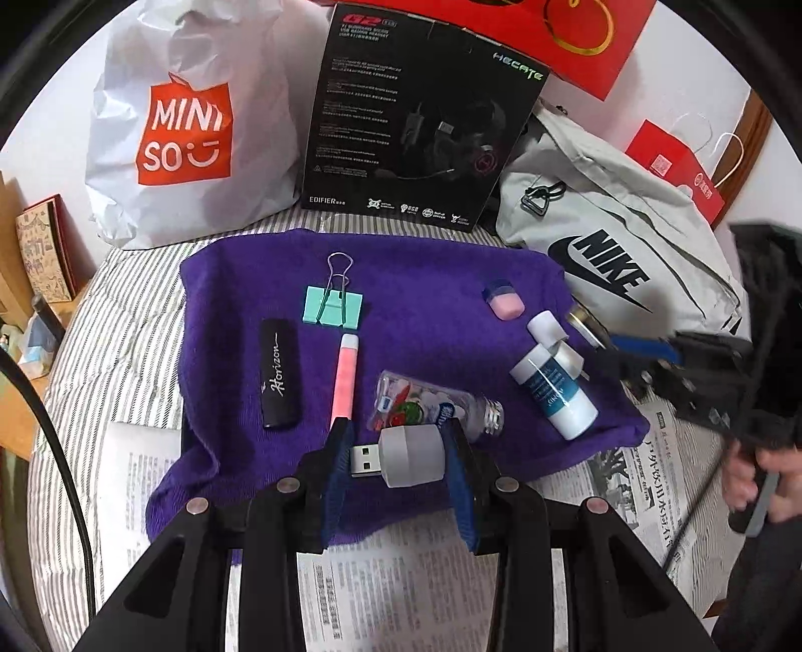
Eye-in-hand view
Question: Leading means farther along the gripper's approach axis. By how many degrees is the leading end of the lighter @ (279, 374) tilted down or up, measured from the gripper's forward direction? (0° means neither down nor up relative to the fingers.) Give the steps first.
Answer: Ends: upper (279, 318); lower (282, 430)
Axis, lower to upper (right, down, forward): [-0.22, -0.79, 0.57]
Fingers: [-0.03, -0.19, 0.98]
Result: up by 43°

